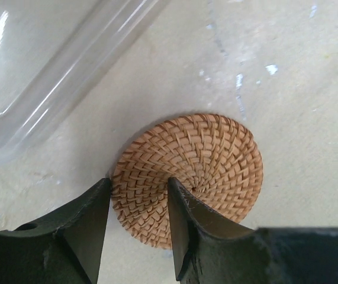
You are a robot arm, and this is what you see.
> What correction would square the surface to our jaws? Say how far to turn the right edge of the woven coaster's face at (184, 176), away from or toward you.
Turn it 7 deg toward me.
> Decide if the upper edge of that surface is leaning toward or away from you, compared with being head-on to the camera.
Toward.
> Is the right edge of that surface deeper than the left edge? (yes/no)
Yes.
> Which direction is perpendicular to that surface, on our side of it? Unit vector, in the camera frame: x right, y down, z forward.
(0.20, 0.33, -0.92)
